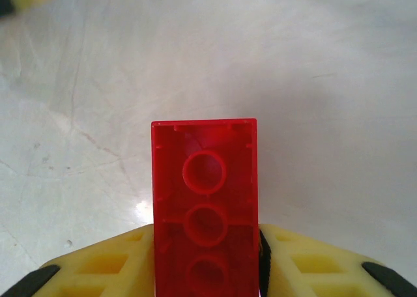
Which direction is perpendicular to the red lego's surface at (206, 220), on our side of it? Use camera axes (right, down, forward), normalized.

(-0.11, -0.06, -0.99)

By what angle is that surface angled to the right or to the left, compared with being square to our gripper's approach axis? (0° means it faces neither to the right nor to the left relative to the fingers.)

7 degrees to the left

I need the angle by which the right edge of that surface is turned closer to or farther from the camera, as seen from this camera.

7 degrees closer to the camera

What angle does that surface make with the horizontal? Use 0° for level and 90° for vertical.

9 degrees

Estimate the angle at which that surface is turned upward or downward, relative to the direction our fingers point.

31 degrees upward

